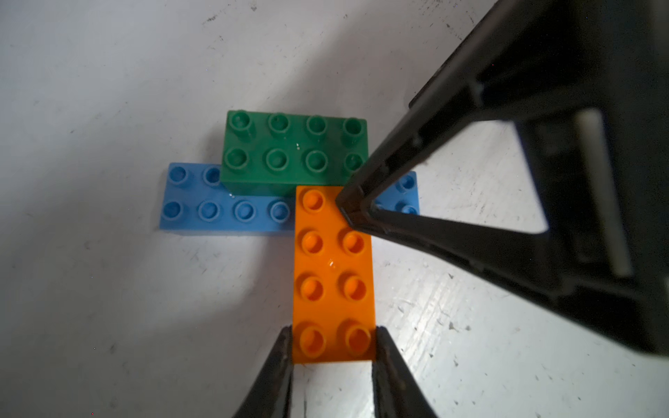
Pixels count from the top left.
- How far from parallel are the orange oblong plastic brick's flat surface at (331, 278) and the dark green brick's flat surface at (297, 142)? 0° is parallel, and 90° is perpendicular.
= 3°
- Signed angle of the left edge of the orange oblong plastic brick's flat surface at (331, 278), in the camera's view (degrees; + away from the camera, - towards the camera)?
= -7
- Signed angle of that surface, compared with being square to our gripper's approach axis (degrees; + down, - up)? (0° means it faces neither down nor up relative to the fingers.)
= -43
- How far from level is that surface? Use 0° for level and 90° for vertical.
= 3°
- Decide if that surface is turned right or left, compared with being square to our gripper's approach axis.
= Right
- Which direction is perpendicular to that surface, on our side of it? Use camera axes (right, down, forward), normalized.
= x=0.13, y=-0.26, z=-0.96
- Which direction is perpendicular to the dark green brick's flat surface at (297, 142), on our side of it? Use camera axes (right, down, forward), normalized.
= x=0.11, y=-0.21, z=-0.97
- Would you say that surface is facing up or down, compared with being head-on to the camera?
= Up
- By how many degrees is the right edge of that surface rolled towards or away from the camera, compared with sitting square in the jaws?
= Away by 6°
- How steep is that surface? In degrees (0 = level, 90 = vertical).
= 0°
